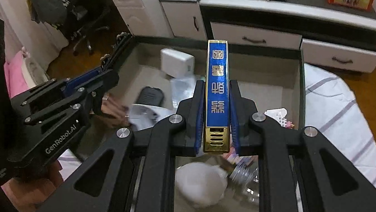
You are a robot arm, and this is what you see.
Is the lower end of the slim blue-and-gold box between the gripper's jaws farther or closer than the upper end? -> Closer
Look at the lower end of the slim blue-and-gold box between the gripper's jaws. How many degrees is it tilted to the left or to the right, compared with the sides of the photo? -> 2 deg left
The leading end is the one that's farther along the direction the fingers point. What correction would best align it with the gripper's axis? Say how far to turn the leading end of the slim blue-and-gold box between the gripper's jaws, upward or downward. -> Turn it 41 deg down
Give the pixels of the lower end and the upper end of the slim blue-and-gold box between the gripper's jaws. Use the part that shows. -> <215, 153> and <219, 39>
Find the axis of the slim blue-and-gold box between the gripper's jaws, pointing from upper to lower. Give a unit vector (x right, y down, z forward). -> [-0.10, 0.97, -0.22]
